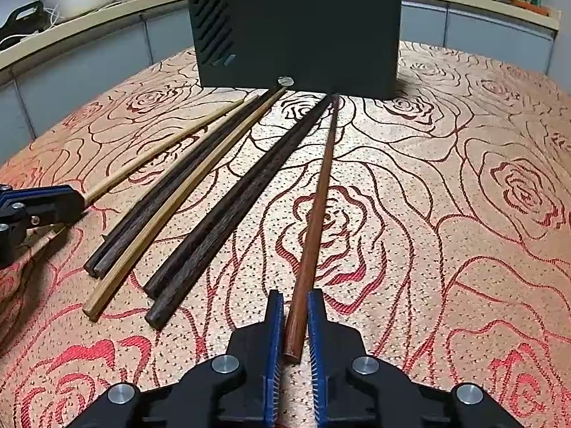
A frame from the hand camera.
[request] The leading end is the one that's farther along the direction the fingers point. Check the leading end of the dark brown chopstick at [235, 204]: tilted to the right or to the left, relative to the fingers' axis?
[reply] right
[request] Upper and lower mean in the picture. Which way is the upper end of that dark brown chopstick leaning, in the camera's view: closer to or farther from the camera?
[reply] farther
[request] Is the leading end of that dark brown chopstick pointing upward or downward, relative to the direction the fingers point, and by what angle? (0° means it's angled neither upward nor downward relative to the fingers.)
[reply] 27° up
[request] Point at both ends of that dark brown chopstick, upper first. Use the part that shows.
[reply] [334, 93] and [143, 319]
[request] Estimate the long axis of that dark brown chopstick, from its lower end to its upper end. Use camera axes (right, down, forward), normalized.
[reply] (0.40, -0.61, 0.68)
